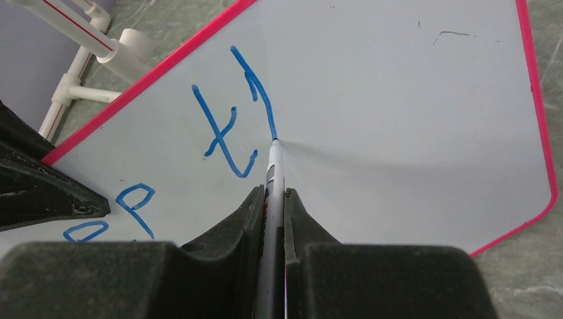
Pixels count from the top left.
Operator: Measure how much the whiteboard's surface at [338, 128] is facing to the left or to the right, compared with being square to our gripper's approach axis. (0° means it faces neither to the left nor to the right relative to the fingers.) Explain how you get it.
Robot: Normal (right, down, forward): (0.13, 0.49, -0.86)
Fingers: (0.02, -0.77, 0.64)
Result: 9 deg to the right
